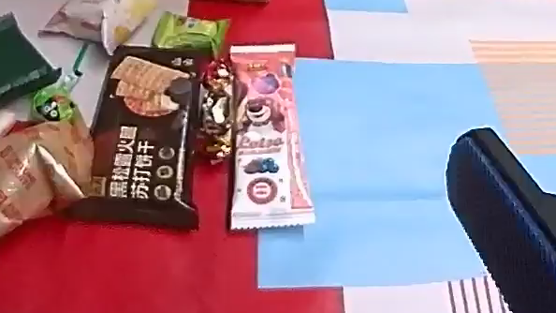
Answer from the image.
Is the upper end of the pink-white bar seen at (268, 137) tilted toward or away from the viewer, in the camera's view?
Away
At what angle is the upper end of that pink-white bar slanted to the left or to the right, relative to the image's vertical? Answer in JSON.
{"direction": "left", "degrees": 3}
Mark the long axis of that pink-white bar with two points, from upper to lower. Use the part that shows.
(262, 45) and (273, 228)
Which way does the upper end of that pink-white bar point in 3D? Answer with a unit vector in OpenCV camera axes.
[-0.06, -0.81, 0.58]
